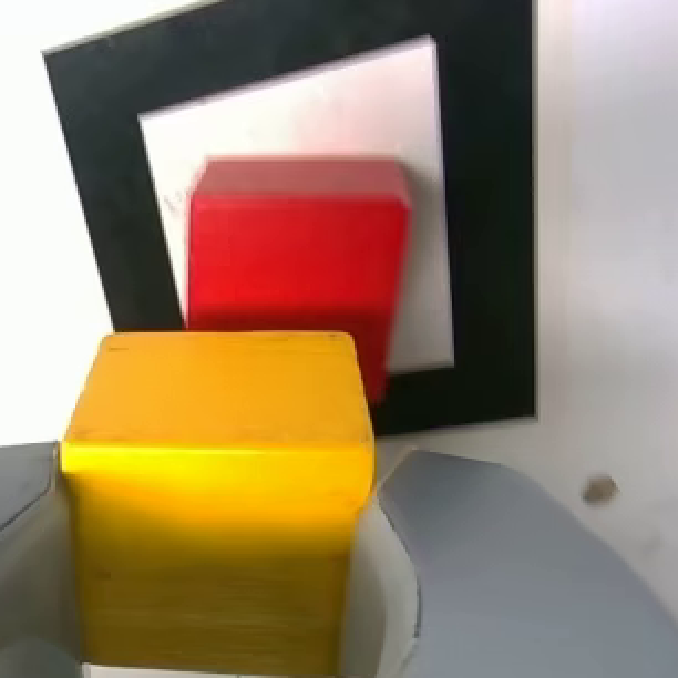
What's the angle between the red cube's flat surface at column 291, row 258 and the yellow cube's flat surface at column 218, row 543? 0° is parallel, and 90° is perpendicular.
2 deg.

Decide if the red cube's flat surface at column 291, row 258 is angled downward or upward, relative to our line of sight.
Down.

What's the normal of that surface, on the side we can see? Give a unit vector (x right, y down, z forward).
(0.03, 0.32, -0.95)

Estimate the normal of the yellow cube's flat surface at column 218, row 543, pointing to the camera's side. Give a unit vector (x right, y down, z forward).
(0.06, 0.30, -0.95)

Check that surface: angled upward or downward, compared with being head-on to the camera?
Down.

